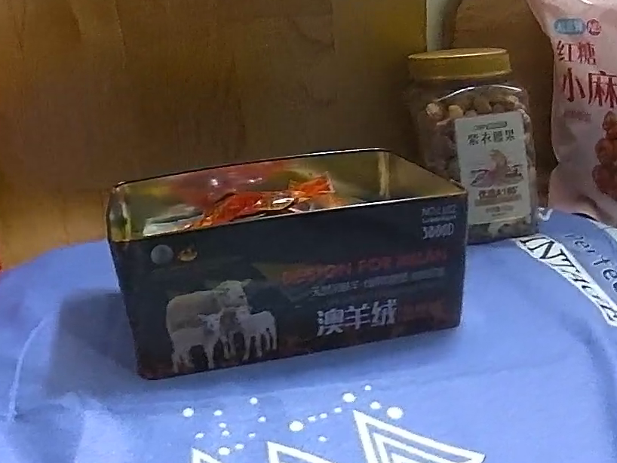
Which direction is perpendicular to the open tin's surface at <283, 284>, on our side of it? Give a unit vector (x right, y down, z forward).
[0.30, 0.31, -0.90]
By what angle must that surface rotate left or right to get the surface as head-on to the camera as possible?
turn it left by 16 degrees
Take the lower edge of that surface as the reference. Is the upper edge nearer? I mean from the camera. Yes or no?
yes
